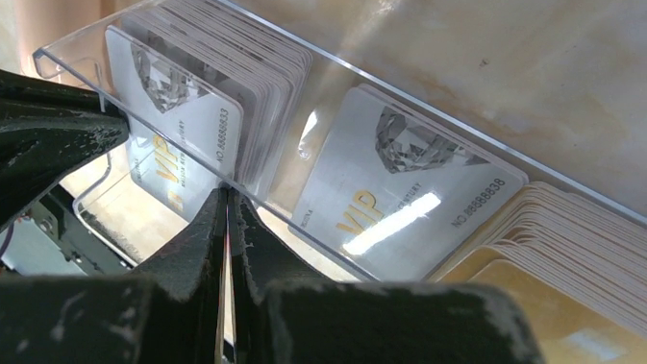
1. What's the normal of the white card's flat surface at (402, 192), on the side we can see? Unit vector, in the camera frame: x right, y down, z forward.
(-0.45, 0.59, -0.67)
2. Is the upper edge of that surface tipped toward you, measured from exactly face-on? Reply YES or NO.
YES
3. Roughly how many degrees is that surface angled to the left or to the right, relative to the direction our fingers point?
36° left
